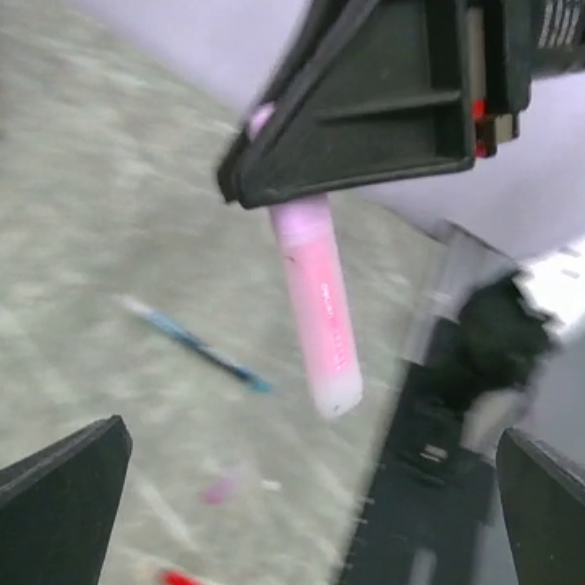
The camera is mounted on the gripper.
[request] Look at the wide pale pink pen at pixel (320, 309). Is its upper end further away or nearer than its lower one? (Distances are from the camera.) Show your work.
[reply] Ends: upper (298, 199); lower (342, 416)
Axis, lower to upper (right, down, forward): x=-0.20, y=-0.93, z=-0.32
Result: nearer
